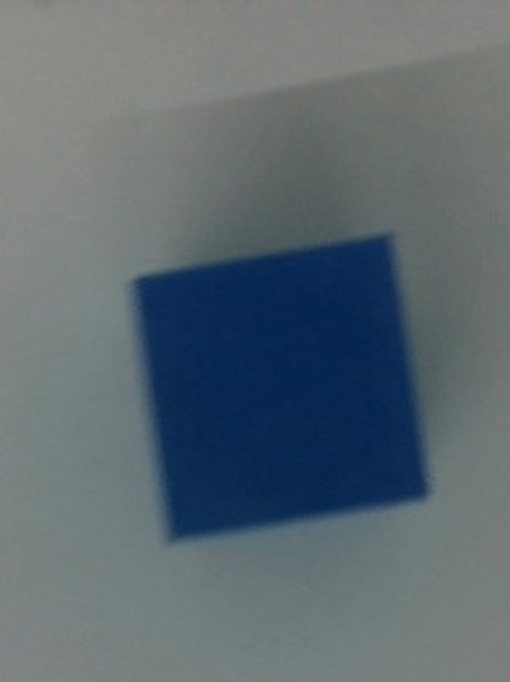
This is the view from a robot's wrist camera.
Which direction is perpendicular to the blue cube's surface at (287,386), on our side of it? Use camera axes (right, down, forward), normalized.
(0.02, -0.13, -0.99)

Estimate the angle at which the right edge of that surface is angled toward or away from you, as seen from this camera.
3° away

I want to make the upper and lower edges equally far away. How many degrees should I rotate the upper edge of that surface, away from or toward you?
Turn it 5° toward me

